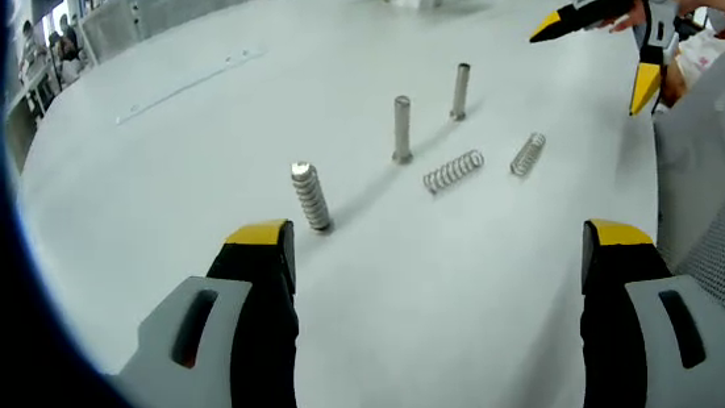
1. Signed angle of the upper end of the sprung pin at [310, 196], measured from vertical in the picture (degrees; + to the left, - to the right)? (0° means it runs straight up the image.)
19
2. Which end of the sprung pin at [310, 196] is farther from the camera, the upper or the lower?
lower
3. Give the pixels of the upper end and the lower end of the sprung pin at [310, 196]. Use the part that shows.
[299, 161] and [323, 230]
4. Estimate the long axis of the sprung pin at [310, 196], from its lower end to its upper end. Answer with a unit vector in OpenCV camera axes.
[-0.09, -0.61, -0.79]
